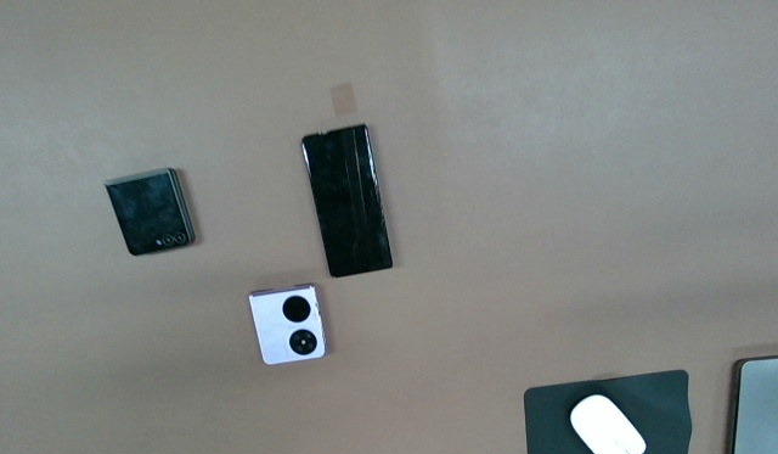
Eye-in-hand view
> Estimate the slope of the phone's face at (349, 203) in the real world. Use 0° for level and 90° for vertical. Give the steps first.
Normal (right, down, forward): x=-0.01, y=0.12, z=-0.99
Up: x=0.01, y=0.10, z=-1.00
Result: 2 deg
